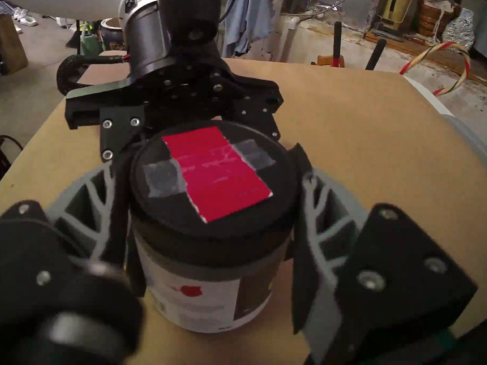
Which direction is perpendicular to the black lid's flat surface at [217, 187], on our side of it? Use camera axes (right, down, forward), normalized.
[0.10, -0.67, -0.74]

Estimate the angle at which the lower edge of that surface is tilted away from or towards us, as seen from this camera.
Towards by 41°.

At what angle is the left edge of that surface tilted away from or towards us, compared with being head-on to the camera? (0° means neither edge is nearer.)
Towards by 3°.

